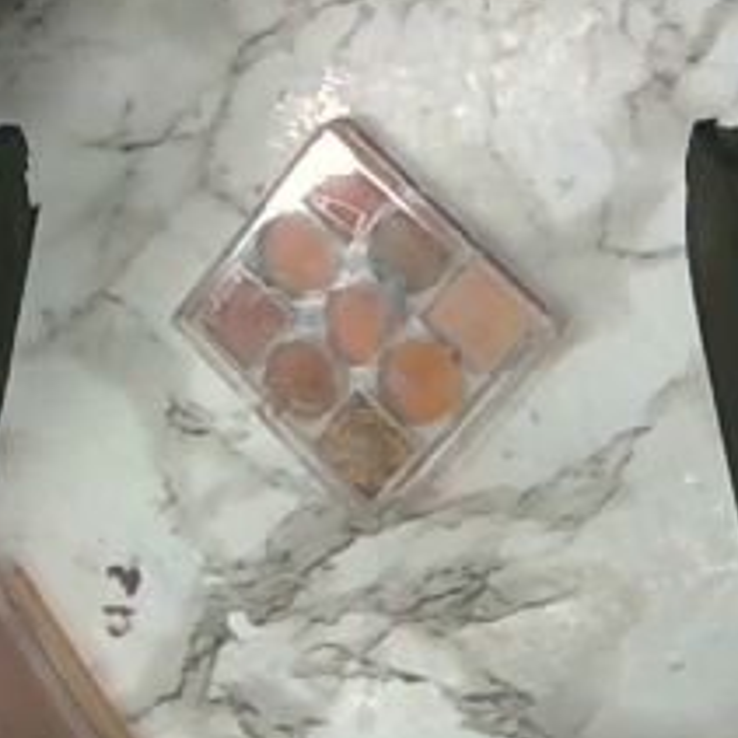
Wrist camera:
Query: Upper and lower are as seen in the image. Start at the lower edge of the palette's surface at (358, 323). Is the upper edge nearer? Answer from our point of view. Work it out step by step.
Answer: Normal (right, down, forward): (-0.33, 0.21, -0.92)
Result: Yes.
